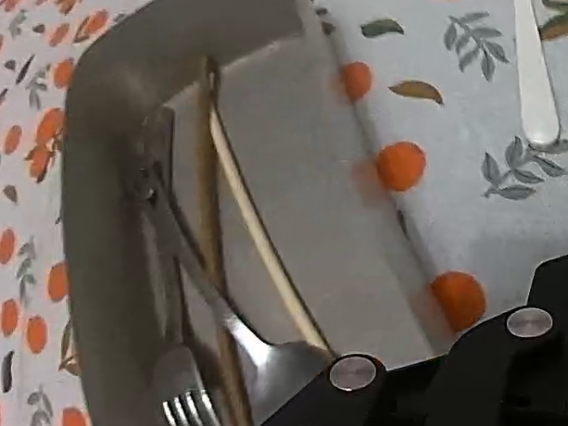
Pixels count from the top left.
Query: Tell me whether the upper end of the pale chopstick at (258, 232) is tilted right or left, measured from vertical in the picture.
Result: left
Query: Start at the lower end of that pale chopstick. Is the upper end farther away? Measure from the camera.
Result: yes
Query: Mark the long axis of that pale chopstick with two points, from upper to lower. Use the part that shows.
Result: (206, 99) and (325, 358)
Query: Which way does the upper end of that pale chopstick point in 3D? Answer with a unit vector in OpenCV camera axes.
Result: x=-0.38, y=-0.75, z=0.55
